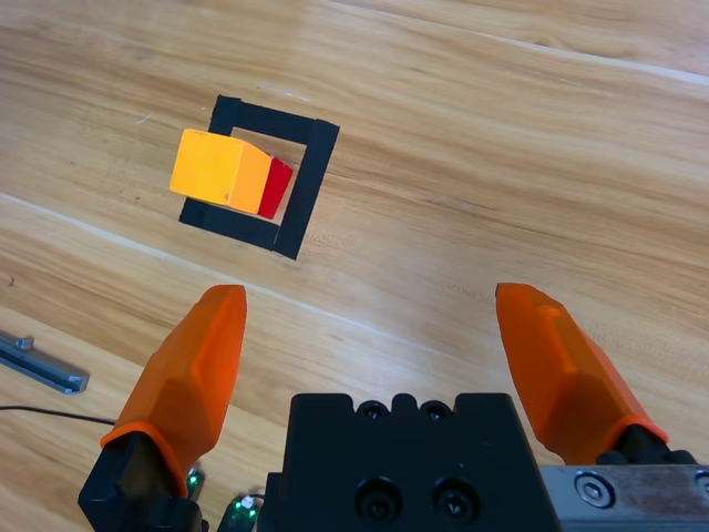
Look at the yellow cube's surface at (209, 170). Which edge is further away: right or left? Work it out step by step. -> Normal (right, down, forward): [-0.22, -0.05, -0.97]
Result: The left edge.
